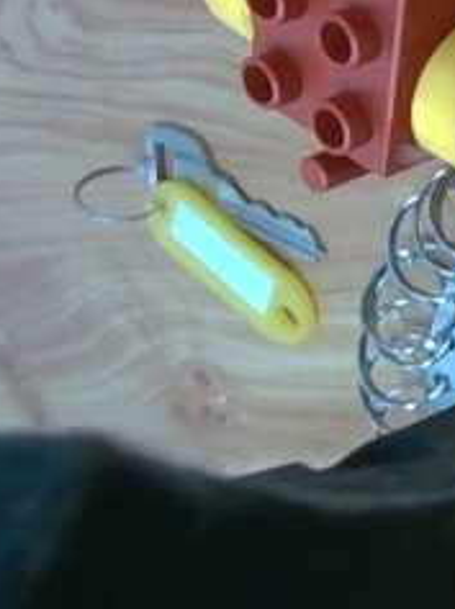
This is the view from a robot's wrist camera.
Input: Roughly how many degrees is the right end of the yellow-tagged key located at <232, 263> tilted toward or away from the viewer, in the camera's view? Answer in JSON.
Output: {"direction": "toward", "degrees": 21}
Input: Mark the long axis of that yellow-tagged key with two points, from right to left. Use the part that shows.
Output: <313, 332> and <147, 189>
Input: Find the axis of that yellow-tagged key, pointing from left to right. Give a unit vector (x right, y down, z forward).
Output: (0.66, 0.67, -0.34)
